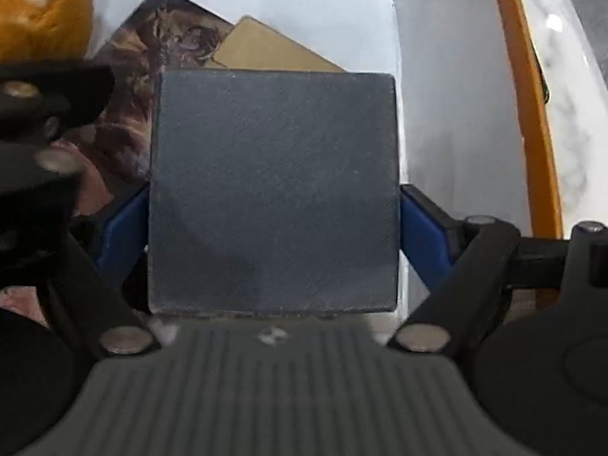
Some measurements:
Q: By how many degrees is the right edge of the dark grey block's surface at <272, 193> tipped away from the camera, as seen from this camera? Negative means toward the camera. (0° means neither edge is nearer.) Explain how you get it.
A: Normal (right, down, forward): (0.12, -0.01, -0.99)
Result: 3
